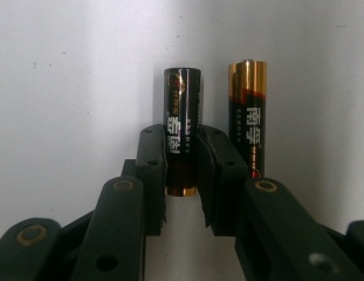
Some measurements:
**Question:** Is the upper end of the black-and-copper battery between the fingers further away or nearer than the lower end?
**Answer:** Nearer

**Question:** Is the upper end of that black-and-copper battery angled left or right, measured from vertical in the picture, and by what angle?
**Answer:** 1° right

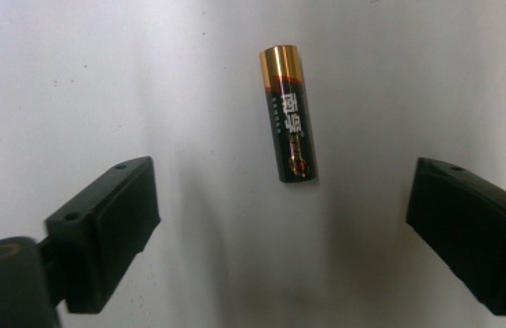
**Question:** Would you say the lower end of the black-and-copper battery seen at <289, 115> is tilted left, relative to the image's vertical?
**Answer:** No

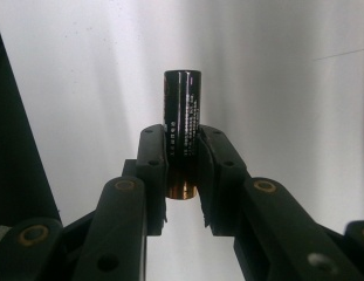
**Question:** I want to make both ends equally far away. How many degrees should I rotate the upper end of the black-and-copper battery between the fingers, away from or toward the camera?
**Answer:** Turn it 7° away from the camera

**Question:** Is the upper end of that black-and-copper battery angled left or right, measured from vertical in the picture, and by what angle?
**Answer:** 0°

